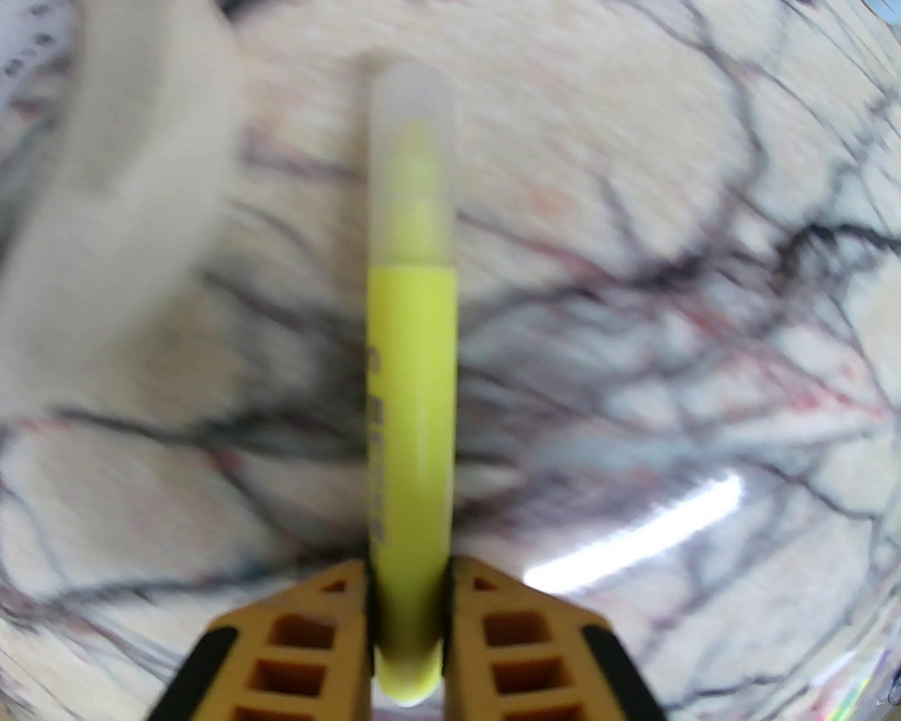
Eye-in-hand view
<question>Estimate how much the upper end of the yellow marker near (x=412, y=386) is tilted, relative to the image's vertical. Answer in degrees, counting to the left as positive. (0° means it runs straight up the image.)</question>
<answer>-1</answer>
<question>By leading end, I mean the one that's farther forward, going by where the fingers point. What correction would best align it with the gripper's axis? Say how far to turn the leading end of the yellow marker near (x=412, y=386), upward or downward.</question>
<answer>Turn it downward by 66°.</answer>
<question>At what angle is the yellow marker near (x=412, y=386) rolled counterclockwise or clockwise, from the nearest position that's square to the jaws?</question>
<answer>Clockwise by 1°.</answer>
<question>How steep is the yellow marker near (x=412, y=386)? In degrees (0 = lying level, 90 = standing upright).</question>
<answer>3°.</answer>
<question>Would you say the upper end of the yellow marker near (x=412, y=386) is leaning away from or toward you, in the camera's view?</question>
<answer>Toward me.</answer>
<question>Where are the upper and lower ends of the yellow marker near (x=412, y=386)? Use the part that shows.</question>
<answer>(x=417, y=61) and (x=405, y=704)</answer>
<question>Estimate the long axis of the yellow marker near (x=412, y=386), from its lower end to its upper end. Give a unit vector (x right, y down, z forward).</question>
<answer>[0.02, -1.00, -0.09]</answer>
